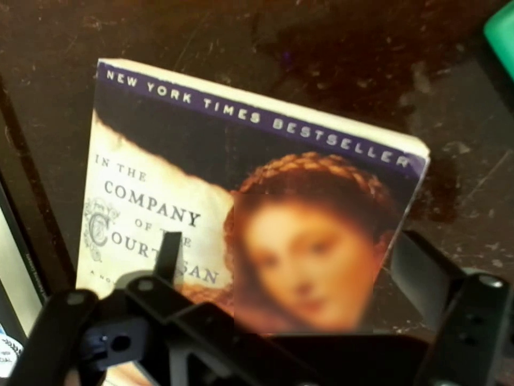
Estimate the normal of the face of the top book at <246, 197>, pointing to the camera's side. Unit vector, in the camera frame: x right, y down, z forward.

[-0.19, 0.30, -0.94]

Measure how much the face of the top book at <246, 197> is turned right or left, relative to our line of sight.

left by 13 deg

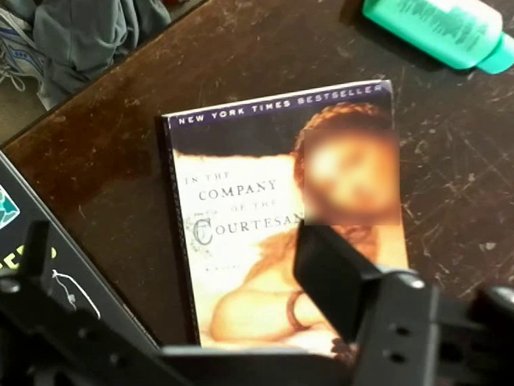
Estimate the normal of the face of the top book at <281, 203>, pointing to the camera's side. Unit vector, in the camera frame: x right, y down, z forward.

[0.33, 0.15, -0.93]

